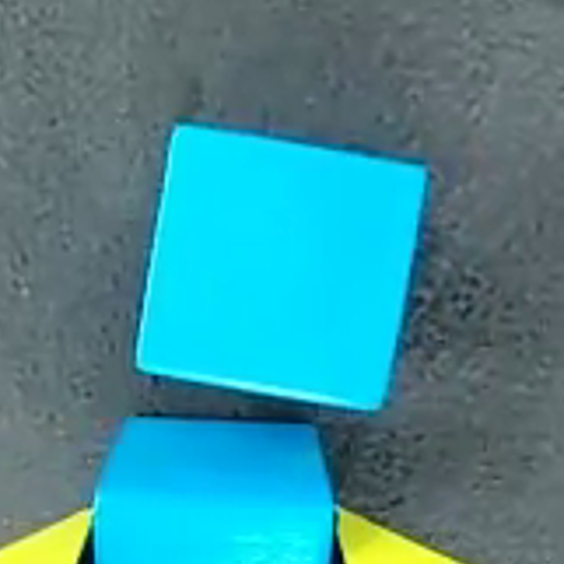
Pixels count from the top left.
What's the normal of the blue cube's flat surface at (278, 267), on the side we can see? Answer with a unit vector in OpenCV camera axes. x=-0.03, y=0.13, z=-0.99
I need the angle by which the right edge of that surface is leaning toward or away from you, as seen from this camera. 2 degrees toward me
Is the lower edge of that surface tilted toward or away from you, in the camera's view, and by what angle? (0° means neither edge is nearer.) 6 degrees away from me
